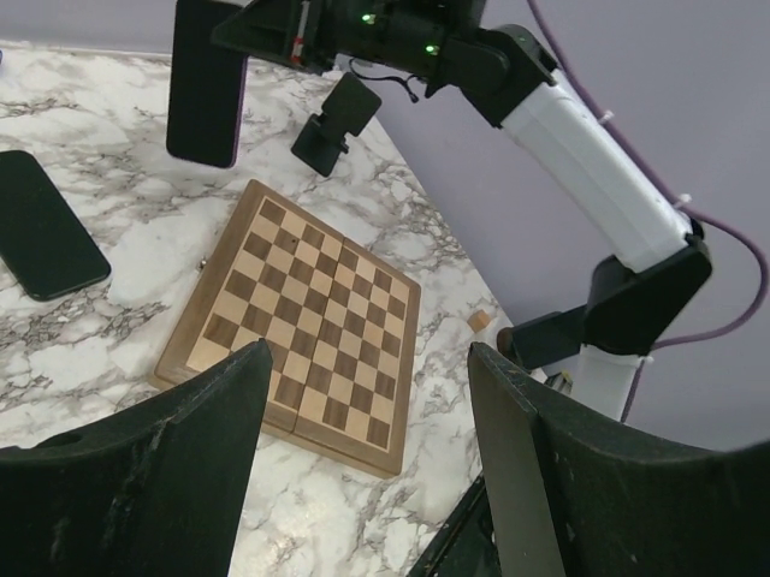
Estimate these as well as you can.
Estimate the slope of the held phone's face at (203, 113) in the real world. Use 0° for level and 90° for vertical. 32°.
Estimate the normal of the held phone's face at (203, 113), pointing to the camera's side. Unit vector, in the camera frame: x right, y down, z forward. (0.35, -0.05, -0.93)
